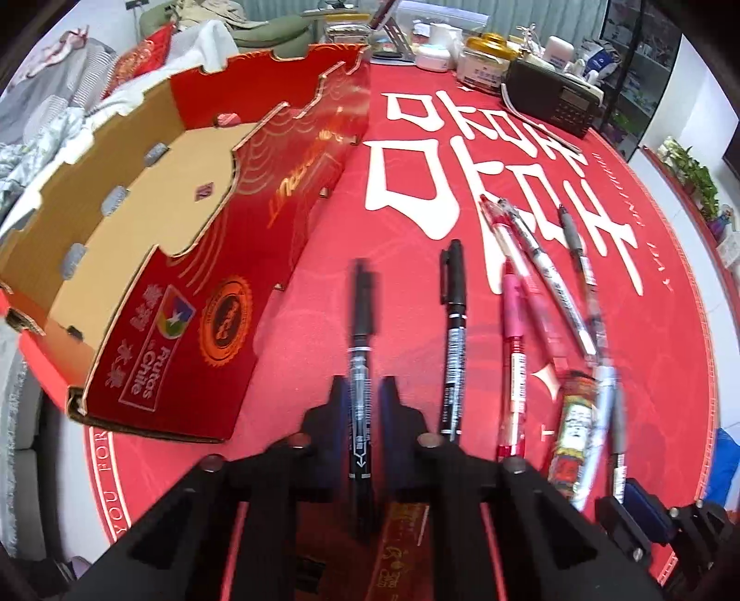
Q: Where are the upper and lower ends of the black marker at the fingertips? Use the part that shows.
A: (362,260) and (359,538)
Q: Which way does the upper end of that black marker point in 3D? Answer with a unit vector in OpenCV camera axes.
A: [0.00, -0.88, 0.48]
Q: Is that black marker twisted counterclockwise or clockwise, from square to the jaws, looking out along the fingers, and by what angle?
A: 1 deg CW
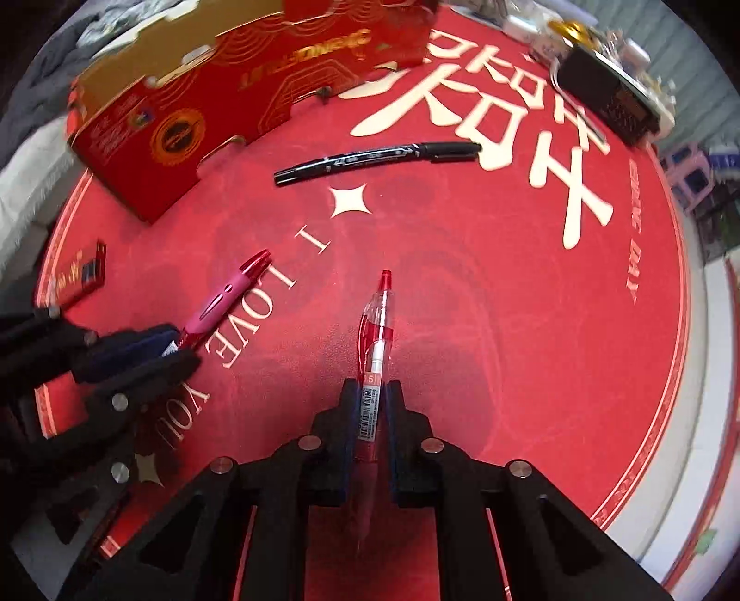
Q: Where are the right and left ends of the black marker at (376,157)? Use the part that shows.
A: (481,149) and (273,178)
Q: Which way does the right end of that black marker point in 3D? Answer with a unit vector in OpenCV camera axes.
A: [0.95, -0.26, 0.16]
